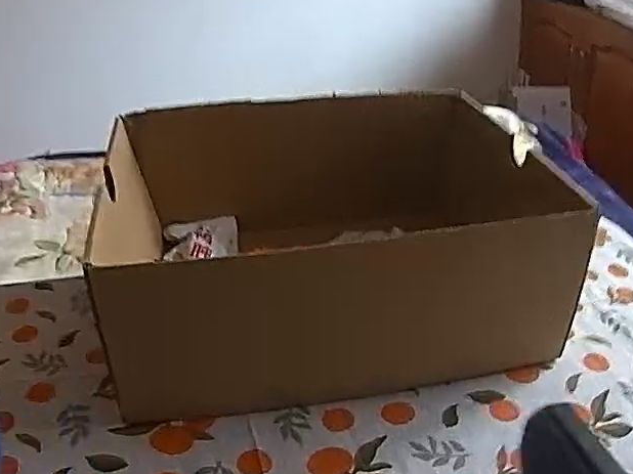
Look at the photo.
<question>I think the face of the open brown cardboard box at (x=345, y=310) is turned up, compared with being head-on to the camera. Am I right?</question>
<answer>No.</answer>
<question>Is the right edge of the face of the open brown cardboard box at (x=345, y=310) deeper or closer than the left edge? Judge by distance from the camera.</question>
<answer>Deeper.</answer>
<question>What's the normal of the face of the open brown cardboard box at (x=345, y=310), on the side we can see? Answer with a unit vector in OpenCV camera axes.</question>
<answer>[0.21, 0.54, -0.82]</answer>
